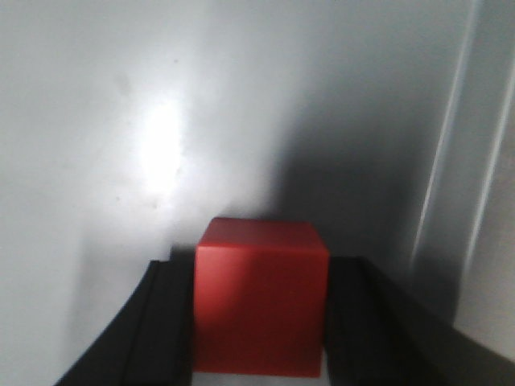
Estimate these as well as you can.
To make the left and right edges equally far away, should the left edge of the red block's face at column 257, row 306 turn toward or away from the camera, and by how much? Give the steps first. Normal (right, down, forward): [0.03, 0.11, -0.99]
Result: turn it 2° away from the camera
